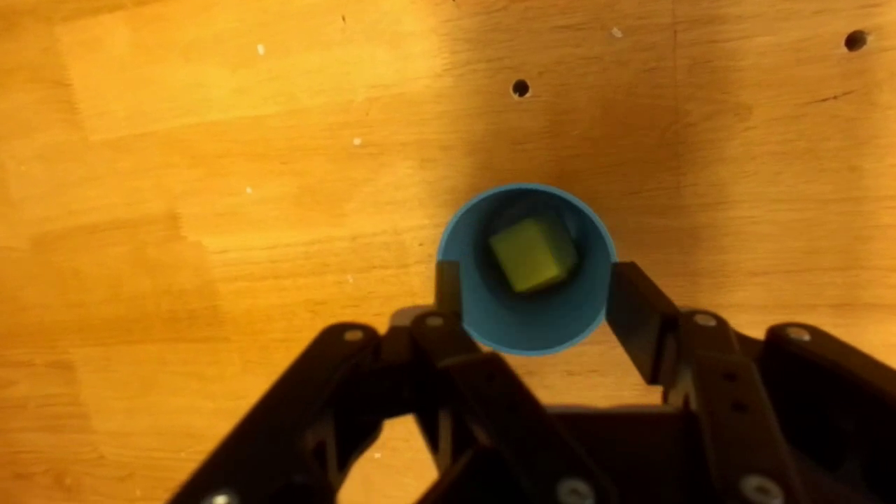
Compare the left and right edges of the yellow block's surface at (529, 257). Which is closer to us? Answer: the right edge
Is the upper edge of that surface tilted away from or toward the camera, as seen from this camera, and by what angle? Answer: 6° toward the camera
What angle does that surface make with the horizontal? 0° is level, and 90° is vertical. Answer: 9°
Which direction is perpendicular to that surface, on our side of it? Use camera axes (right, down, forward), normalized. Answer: (-0.37, 0.09, -0.93)
